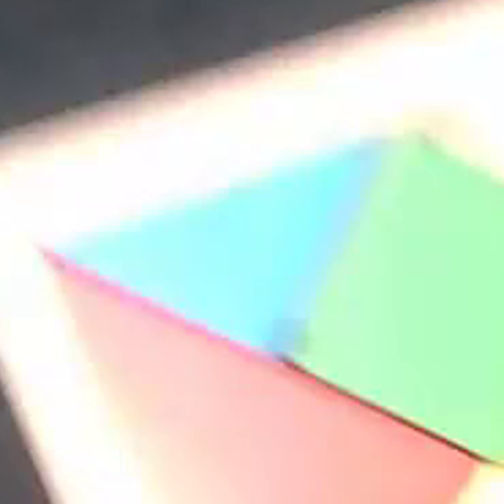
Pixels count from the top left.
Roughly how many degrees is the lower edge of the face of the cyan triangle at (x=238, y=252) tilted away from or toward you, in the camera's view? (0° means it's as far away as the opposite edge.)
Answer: 3° away.
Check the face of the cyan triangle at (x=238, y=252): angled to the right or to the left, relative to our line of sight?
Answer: Left.
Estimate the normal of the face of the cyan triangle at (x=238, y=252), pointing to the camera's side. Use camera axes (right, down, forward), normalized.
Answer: x=-0.19, y=0.04, z=-0.98
